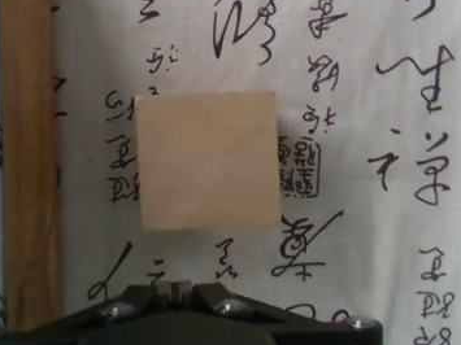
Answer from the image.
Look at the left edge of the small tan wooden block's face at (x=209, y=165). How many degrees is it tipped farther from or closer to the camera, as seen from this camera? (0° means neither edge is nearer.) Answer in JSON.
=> {"direction": "closer", "degrees": 3}
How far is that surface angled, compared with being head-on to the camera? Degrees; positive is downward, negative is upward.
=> 6
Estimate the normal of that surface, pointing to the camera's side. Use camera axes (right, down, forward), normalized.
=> x=0.08, y=0.12, z=-0.99
